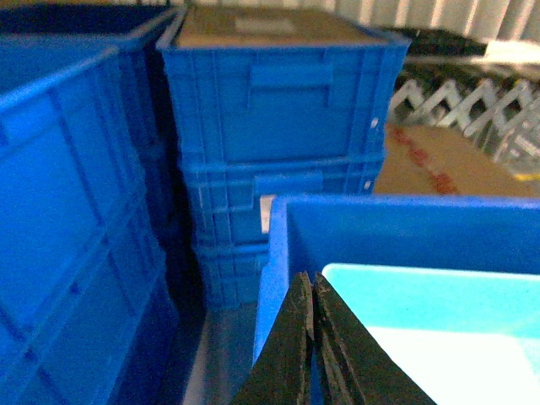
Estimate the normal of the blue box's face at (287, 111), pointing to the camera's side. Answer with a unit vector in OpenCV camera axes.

[0.16, 0.54, -0.82]

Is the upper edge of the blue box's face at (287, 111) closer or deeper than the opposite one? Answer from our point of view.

Closer

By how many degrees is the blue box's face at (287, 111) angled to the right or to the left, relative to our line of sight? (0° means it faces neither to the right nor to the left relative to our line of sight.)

Right by 12°

